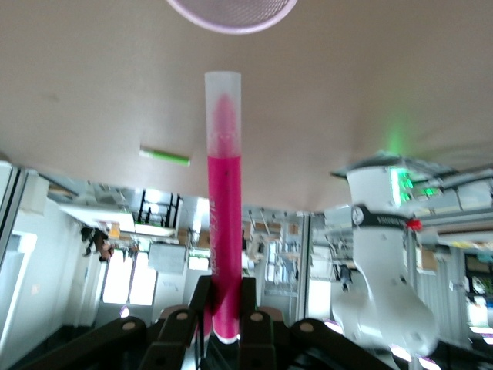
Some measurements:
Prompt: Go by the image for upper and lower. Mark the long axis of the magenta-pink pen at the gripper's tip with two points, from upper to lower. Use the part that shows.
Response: column 223, row 71 and column 227, row 343

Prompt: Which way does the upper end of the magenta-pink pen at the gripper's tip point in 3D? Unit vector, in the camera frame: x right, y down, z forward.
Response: (0.00, -0.99, -0.16)

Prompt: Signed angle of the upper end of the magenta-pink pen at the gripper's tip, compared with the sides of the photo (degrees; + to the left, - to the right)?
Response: 1

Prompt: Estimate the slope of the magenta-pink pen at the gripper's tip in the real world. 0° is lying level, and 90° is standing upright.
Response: 65 degrees

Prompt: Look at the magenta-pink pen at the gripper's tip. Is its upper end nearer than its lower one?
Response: yes

